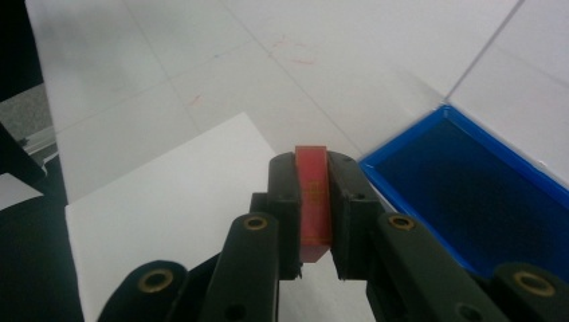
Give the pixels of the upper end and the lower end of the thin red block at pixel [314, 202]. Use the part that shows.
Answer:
[311, 146] and [318, 262]
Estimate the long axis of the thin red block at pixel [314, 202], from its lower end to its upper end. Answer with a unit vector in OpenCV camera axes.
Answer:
(-0.01, -0.87, 0.49)
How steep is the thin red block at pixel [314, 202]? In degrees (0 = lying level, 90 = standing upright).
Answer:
1°
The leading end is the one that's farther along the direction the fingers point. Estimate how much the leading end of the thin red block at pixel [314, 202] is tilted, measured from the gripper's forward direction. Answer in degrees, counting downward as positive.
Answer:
-42
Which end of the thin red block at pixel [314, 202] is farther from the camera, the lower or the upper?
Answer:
the upper end
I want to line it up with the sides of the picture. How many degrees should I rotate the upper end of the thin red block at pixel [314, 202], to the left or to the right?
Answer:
turn it 4° to the right
